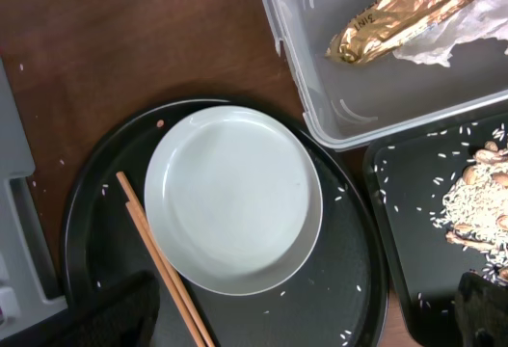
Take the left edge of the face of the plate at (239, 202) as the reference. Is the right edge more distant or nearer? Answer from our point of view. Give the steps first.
Normal (right, down, forward): [-0.35, 0.09, -0.93]
Result: Nearer
